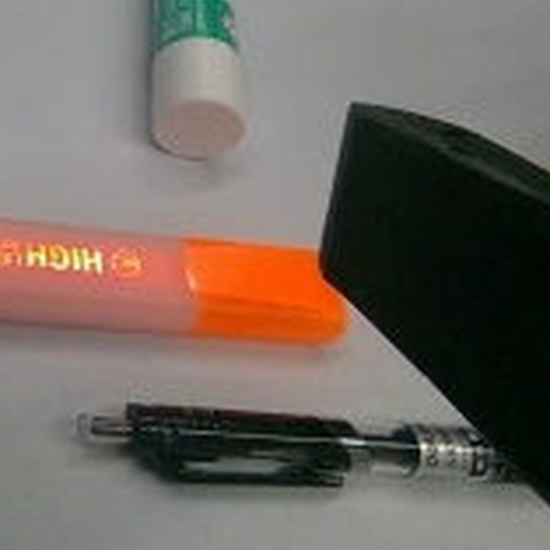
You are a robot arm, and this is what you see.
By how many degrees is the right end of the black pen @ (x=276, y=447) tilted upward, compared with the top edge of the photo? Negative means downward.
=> -3
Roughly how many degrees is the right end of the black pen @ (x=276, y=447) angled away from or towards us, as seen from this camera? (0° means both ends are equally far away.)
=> Away by 33 deg
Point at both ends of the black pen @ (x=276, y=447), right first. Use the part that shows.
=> (x=517, y=459) and (x=78, y=437)
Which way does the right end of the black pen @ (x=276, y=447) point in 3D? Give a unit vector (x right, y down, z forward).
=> x=0.85, y=0.04, z=0.52
